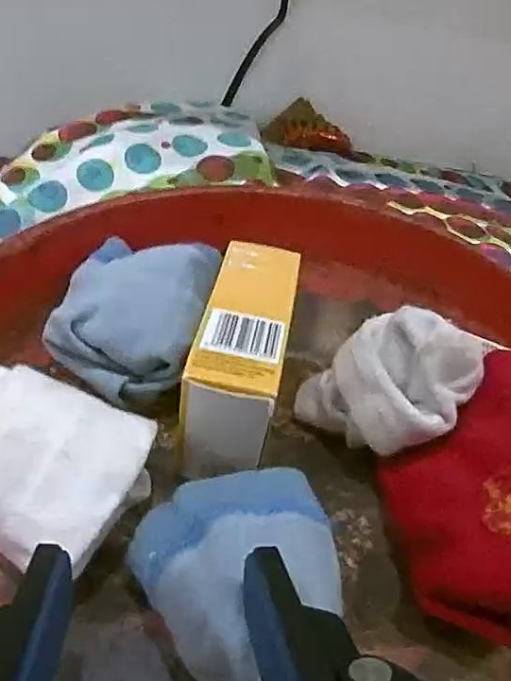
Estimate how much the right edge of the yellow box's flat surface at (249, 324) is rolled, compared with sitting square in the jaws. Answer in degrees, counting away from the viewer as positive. 1
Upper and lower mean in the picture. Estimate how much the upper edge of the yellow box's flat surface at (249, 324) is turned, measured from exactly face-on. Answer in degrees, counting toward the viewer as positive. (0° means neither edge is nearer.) -51
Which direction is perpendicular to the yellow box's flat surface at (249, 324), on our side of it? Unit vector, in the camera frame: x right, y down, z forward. (0.14, -0.76, -0.64)
